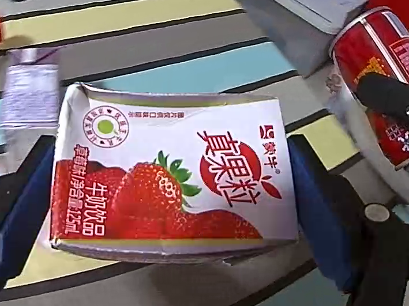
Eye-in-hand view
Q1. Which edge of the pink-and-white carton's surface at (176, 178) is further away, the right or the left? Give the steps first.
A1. Normal (right, down, forward): (0.20, -0.39, -0.90)
Result: right

